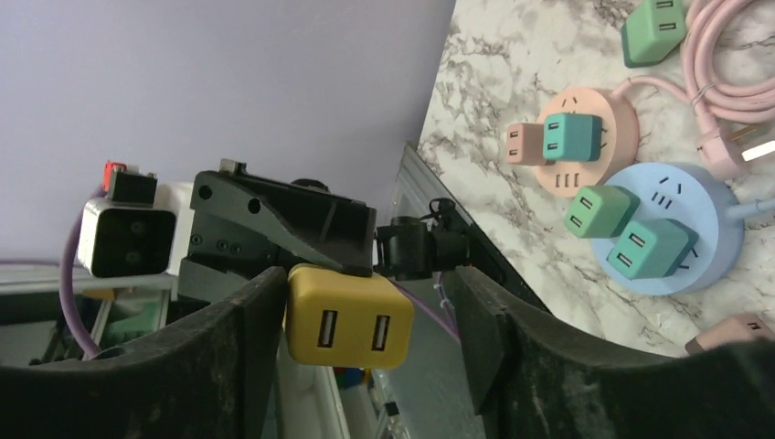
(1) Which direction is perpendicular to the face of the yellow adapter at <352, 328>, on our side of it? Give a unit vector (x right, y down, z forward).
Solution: (0.17, 0.06, -0.98)
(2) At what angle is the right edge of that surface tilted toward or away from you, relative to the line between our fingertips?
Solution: 9 degrees away
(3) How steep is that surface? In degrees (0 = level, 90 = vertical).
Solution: 78 degrees
